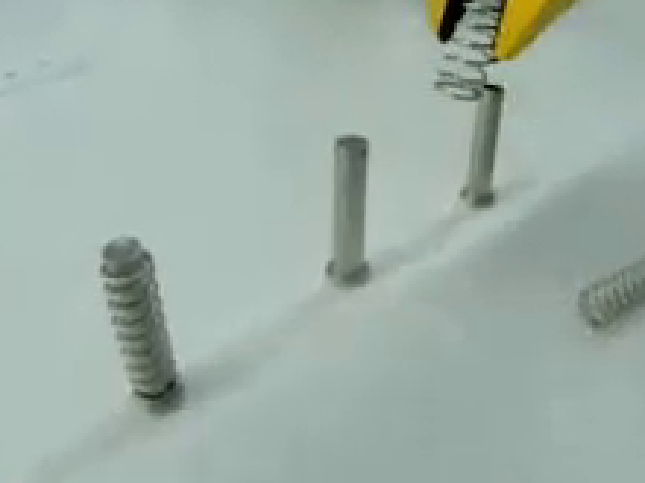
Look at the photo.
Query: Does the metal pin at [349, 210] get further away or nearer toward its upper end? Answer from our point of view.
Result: nearer
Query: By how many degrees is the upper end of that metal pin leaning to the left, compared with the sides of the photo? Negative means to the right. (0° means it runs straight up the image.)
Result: -2
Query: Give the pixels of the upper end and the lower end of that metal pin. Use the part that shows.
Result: [352, 135] and [346, 285]
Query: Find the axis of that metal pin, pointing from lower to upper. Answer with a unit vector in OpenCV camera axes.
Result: x=0.01, y=-0.82, z=-0.58
